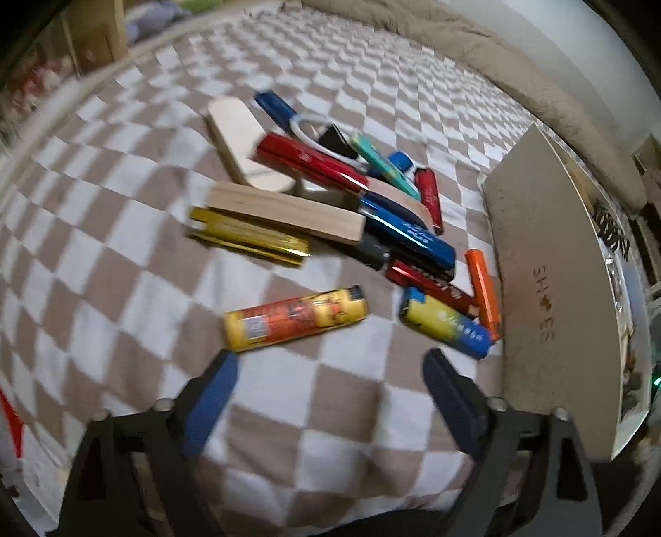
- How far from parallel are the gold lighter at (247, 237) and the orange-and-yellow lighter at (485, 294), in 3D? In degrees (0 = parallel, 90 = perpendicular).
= 76°.
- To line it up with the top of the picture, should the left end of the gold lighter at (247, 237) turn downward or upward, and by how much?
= Turn it downward by 17°.
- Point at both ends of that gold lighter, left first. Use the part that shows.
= (187, 219) and (307, 256)
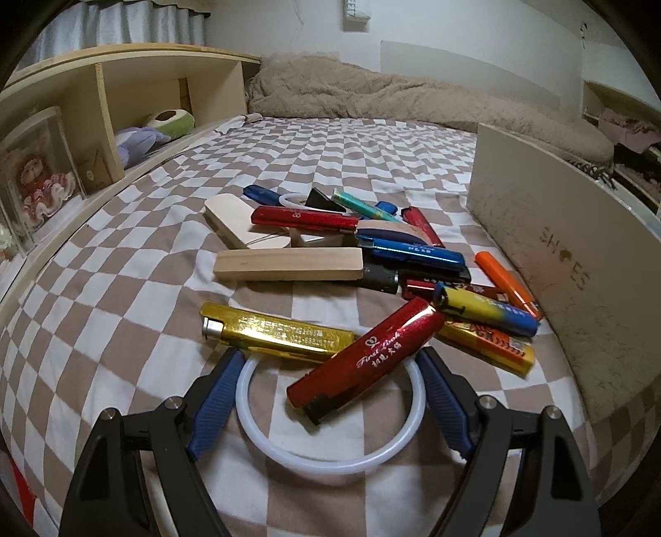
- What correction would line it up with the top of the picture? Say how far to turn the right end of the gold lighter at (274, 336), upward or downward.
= Turn it upward by 12°.
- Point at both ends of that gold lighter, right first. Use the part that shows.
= (352, 351) and (198, 317)
